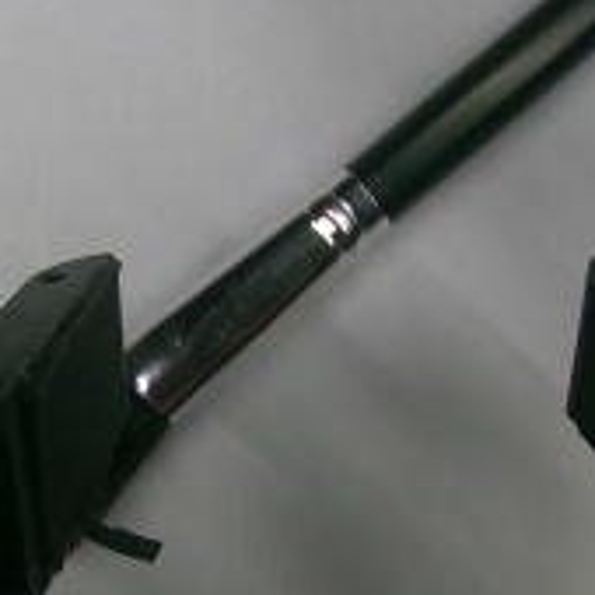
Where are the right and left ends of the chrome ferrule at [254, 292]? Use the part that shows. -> [368, 192] and [137, 393]
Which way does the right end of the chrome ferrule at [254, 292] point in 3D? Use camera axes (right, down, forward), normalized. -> (0.75, -0.66, 0.00)
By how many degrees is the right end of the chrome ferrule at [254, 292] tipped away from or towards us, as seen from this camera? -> Towards by 2 degrees
